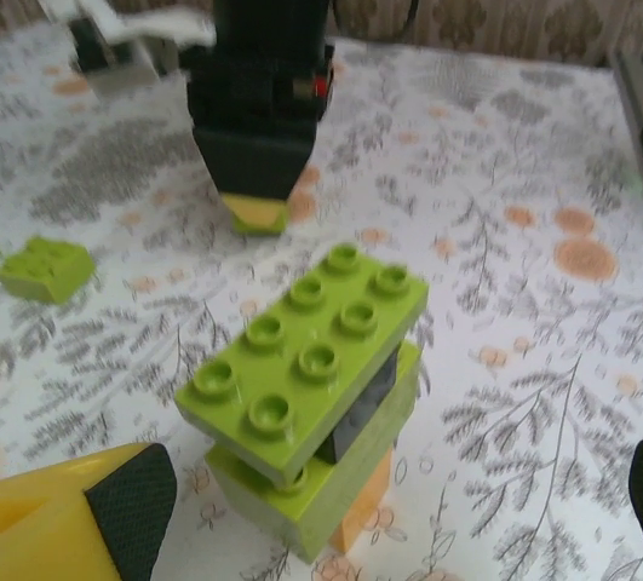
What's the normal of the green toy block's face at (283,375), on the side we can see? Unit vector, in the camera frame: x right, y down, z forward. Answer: [-0.06, -0.69, -0.72]
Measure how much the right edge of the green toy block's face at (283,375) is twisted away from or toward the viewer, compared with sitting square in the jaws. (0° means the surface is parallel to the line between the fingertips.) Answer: 4° away
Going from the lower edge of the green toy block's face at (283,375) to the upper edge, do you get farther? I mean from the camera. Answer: yes
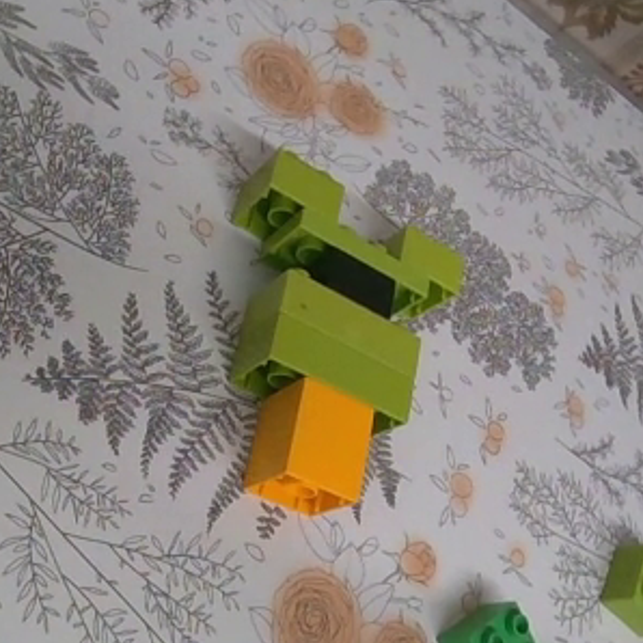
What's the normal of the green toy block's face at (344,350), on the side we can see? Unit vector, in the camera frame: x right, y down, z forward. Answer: [0.55, -0.34, -0.77]
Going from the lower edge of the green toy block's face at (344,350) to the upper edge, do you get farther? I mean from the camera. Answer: yes
